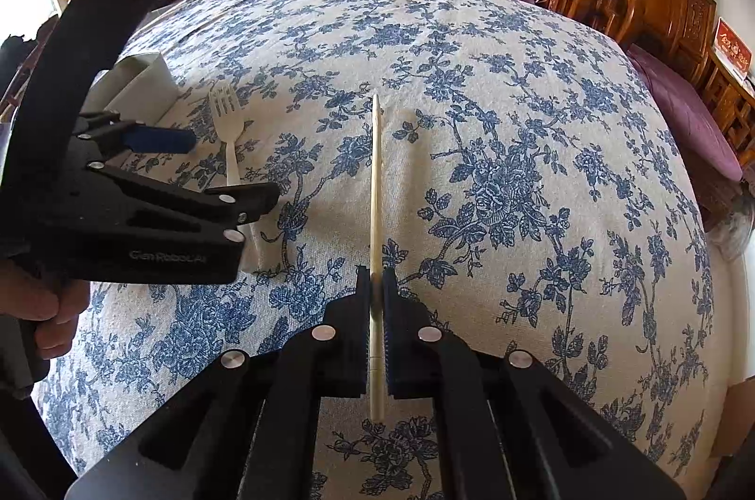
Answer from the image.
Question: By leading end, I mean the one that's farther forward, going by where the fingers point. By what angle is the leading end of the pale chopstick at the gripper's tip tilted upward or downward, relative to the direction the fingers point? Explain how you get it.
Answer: Ends: upper (376,94); lower (376,421)
Axis, lower to upper (right, down, forward): (0.00, -0.91, 0.42)
Fingers: (-0.01, -0.40, 0.92)
Result: 42 deg up

